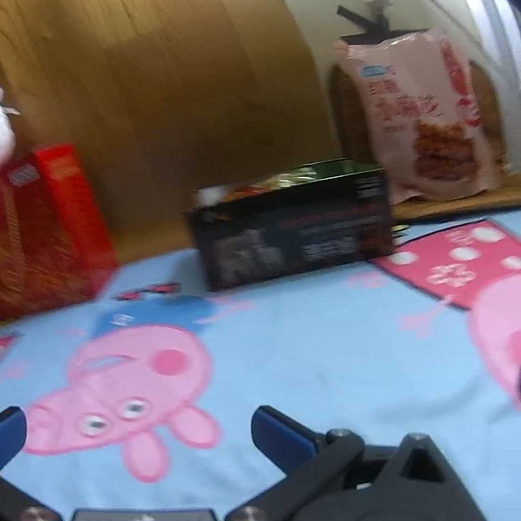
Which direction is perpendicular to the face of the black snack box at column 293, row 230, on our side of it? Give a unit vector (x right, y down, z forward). x=0.12, y=0.32, z=-0.94
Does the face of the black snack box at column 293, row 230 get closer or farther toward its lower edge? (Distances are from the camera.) farther
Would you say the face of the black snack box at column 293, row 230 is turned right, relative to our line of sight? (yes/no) yes
